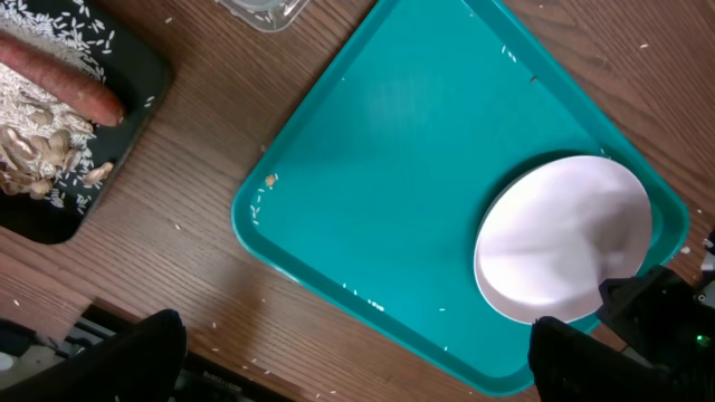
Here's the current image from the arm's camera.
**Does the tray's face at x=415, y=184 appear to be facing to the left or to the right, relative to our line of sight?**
To the right.

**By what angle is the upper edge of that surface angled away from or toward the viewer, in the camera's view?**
18 degrees toward the viewer.

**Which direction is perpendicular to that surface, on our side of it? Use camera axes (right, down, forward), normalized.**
[0.11, 0.34, -0.93]

